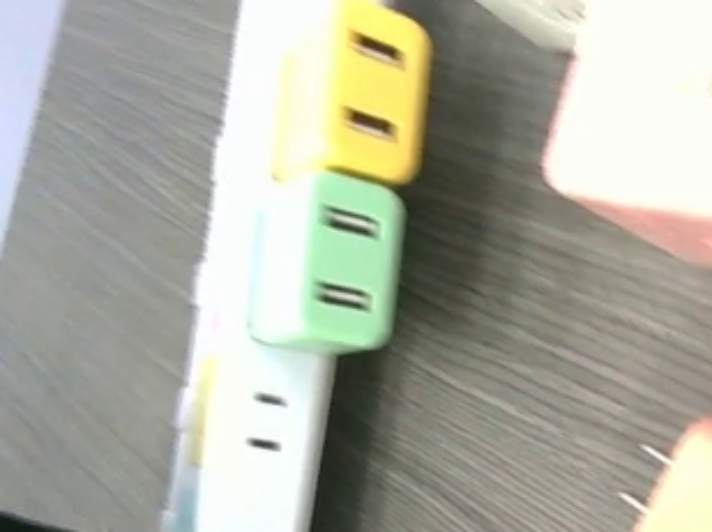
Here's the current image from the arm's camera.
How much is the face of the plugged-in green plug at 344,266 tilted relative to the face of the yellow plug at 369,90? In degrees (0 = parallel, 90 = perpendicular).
4 degrees.
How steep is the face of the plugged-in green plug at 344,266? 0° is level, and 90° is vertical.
69 degrees.
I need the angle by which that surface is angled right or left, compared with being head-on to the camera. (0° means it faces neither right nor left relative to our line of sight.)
Right by 16 degrees.
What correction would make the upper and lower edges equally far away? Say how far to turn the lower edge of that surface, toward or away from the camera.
Turn it away from the camera by 6 degrees.
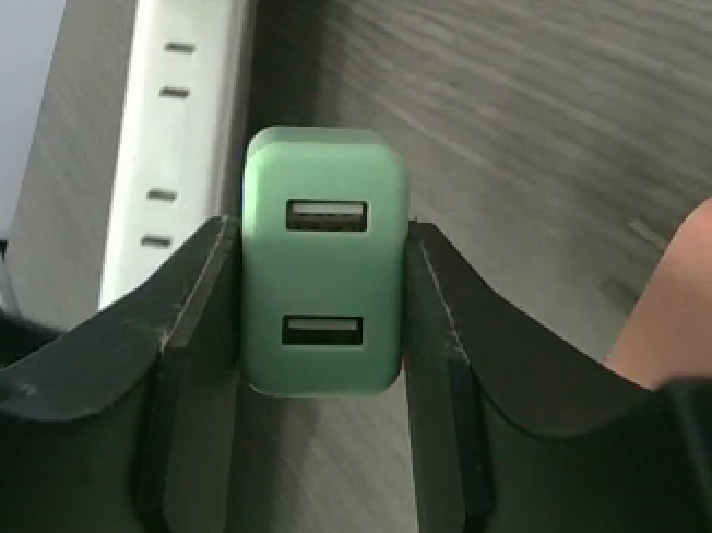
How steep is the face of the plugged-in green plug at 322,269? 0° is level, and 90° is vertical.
61 degrees.
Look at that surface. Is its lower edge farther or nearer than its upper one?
Farther.
